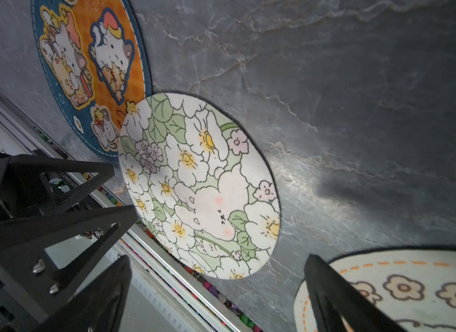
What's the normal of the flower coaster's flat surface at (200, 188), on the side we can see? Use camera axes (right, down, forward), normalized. [-0.42, 0.38, -0.83]
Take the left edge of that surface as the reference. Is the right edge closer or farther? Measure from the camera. closer
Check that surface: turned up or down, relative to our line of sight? down
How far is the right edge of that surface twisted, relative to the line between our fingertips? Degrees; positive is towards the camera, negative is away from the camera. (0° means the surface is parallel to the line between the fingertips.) 28
